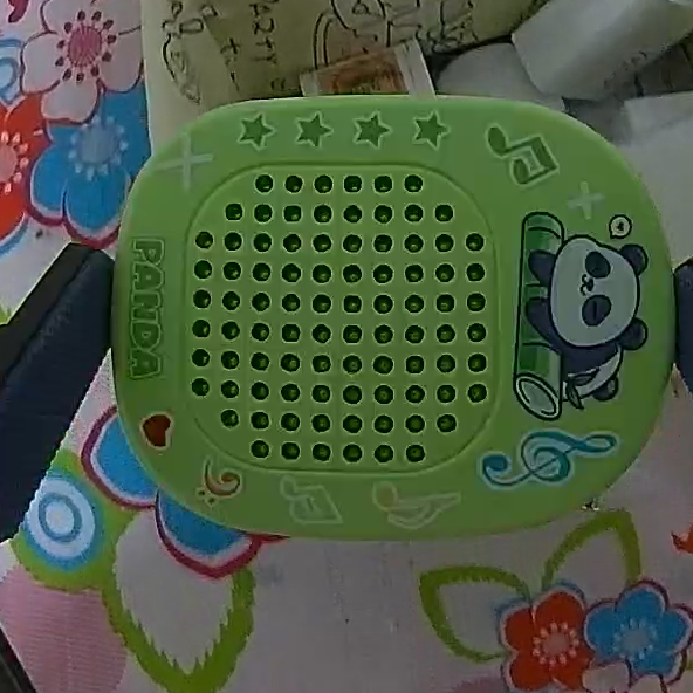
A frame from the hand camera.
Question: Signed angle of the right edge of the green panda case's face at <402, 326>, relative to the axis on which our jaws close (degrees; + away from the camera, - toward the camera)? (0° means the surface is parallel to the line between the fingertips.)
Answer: -2

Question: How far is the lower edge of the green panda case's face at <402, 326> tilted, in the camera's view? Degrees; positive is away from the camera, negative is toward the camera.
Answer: 0

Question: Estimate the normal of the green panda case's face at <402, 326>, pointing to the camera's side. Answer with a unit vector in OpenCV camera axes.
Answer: [-0.07, 0.04, -1.00]

